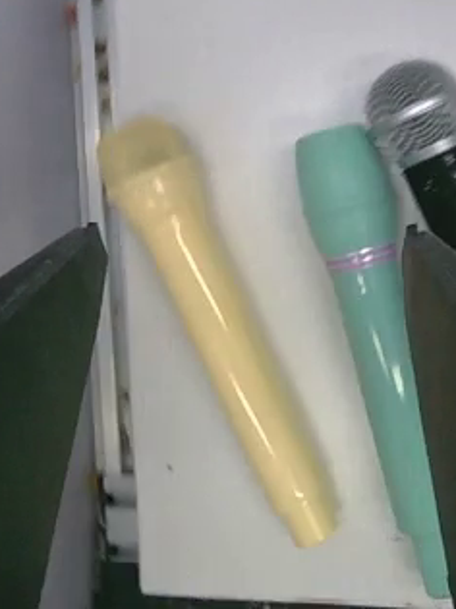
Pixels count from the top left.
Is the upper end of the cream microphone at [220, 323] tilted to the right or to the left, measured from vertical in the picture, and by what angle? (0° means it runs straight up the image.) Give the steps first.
Ends: upper [129, 122]; lower [320, 542]
Result: Left by 25 deg
